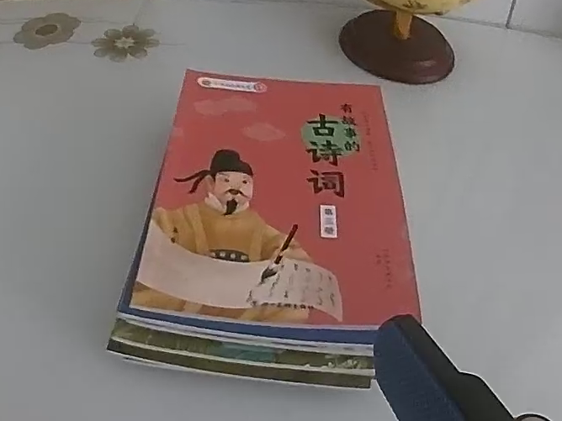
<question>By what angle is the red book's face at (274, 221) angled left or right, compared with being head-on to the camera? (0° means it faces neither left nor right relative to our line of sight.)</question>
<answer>7 degrees right.</answer>
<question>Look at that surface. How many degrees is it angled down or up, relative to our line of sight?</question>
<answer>38 degrees up.</answer>
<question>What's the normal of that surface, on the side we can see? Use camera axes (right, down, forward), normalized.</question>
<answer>[0.10, -0.64, -0.77]</answer>
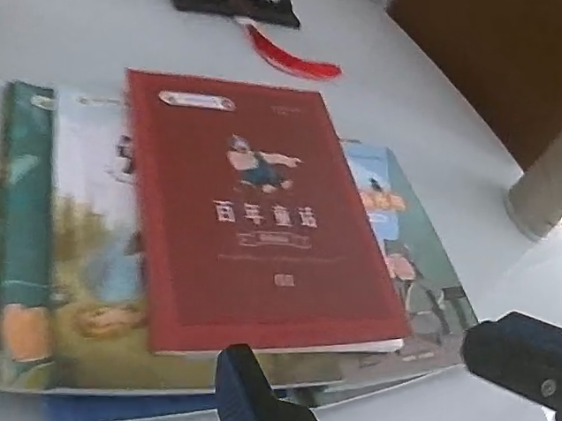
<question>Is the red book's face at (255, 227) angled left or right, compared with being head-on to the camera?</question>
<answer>Right.</answer>
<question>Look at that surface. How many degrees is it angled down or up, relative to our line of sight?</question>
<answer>38 degrees up.</answer>
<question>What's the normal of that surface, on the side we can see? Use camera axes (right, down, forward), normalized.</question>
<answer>[0.40, -0.60, -0.69]</answer>
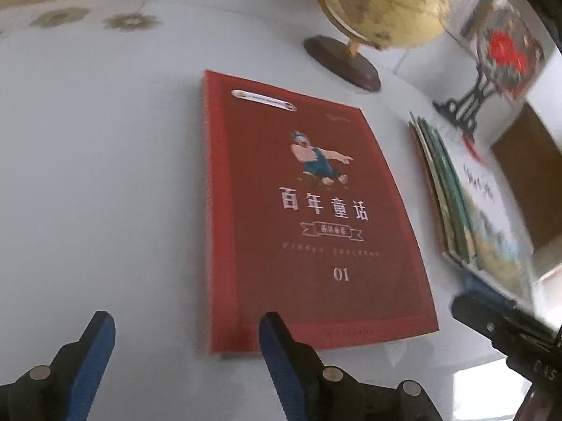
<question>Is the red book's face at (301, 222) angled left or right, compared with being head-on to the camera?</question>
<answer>Right.</answer>
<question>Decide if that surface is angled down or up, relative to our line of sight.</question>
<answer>Up.</answer>
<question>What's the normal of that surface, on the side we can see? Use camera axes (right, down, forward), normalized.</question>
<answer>[0.41, -0.52, -0.75]</answer>
